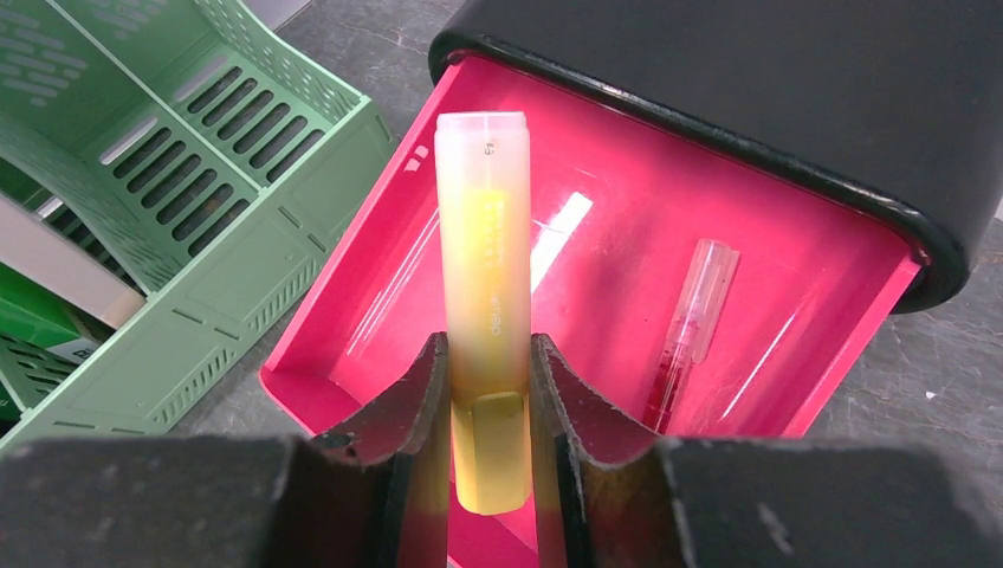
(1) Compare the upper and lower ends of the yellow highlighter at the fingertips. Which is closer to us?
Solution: upper
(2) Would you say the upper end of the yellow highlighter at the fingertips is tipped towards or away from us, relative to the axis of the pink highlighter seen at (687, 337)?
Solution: towards
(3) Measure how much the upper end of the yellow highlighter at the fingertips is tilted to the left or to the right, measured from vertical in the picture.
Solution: 2 degrees left
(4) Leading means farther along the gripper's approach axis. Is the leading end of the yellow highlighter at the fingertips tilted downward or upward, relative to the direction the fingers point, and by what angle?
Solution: 56 degrees up
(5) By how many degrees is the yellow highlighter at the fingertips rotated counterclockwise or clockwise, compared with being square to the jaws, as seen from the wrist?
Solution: 2 degrees CCW
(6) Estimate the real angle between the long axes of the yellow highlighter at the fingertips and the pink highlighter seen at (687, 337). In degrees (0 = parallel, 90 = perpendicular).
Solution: 26 degrees
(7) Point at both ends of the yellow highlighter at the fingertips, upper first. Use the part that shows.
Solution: (479, 113) and (494, 514)
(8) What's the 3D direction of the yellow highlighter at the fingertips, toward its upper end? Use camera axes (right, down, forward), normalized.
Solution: x=-0.03, y=-0.96, z=-0.28
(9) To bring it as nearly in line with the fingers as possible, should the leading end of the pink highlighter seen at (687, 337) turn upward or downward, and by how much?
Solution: turn it 41 degrees down
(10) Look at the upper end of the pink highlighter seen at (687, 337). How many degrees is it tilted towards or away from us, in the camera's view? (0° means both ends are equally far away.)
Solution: 0 degrees
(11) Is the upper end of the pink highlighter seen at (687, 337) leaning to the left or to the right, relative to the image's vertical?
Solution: right
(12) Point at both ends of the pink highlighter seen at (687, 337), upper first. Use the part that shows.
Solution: (722, 243) and (652, 430)
